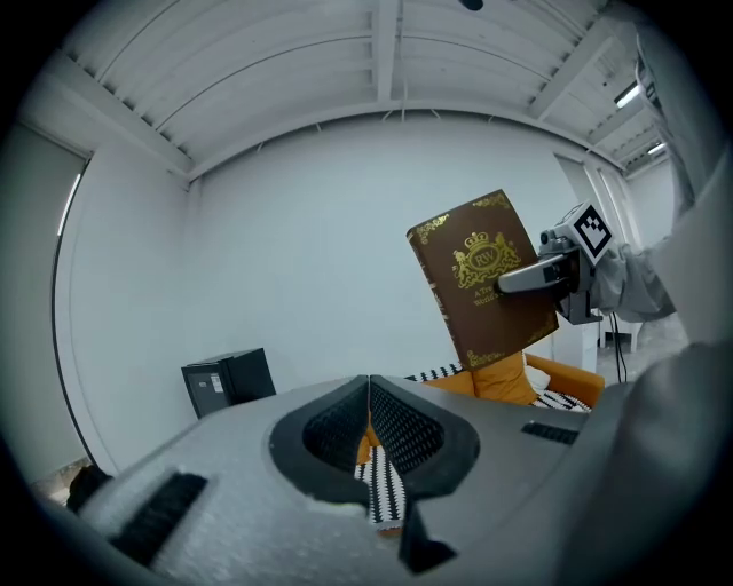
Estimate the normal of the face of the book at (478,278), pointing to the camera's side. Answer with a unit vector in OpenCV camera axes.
x=-0.27, y=0.07, z=-0.96

